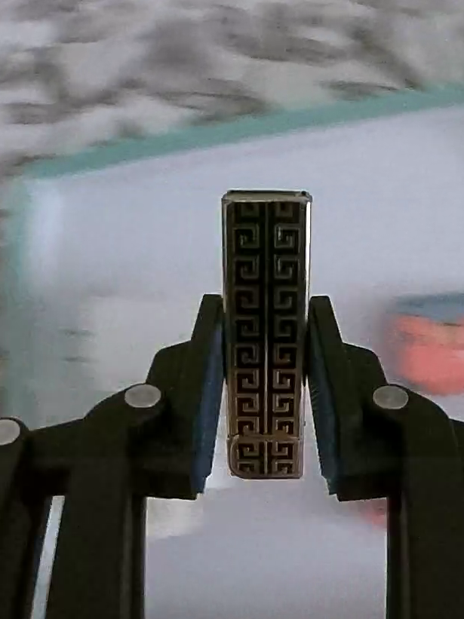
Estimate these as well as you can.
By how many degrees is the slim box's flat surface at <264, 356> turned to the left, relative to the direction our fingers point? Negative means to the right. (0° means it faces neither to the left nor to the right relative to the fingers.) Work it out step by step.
Normal (right, down, forward): x=-0.10, y=0.30, z=-0.95
Fingers: x=0.05, y=-0.50, z=0.86
Result: 3
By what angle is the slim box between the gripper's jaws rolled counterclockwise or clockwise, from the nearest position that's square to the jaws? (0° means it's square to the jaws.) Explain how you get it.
Ends: upper <266, 189>; lower <263, 480>
Axis, lower to upper (right, down, forward): x=0.00, y=-0.95, z=-0.30
Fingers: x=0.05, y=-0.50, z=0.86
Result: 0 degrees
